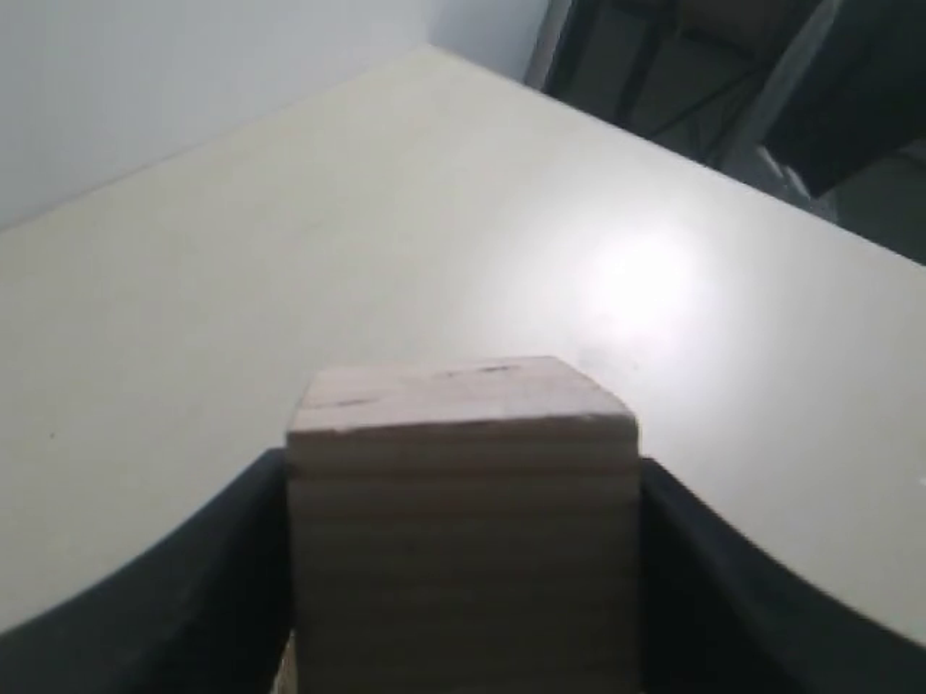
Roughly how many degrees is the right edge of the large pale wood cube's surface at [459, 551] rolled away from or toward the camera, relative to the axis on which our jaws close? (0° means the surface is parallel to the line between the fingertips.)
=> away from the camera by 6 degrees
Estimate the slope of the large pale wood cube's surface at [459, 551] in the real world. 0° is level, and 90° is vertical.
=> 54 degrees
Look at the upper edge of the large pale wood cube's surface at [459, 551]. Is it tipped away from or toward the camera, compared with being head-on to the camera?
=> toward the camera
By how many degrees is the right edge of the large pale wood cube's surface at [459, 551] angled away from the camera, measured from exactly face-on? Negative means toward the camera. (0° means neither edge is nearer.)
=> 7
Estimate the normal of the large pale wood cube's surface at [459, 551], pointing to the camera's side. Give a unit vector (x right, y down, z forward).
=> x=0.11, y=0.14, z=-0.98
